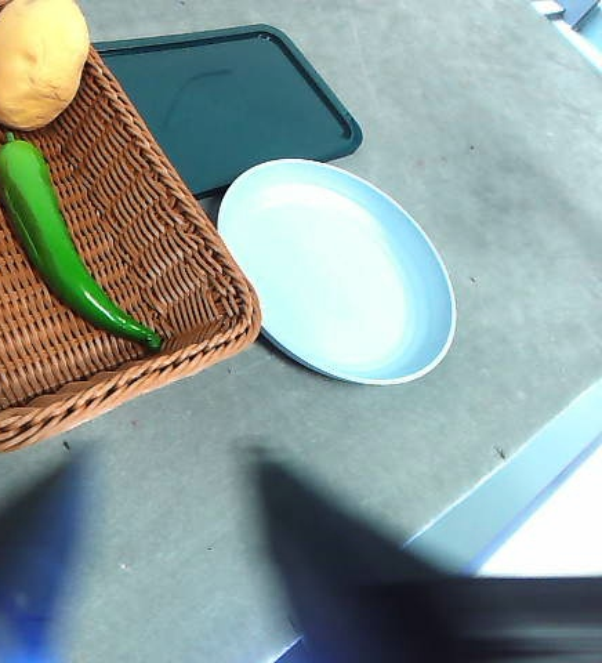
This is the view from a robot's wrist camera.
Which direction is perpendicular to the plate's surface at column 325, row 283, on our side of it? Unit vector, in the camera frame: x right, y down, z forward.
(0.48, -0.47, -0.74)
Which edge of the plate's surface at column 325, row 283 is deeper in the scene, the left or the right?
Right.
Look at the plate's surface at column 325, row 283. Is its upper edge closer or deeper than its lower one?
Deeper.
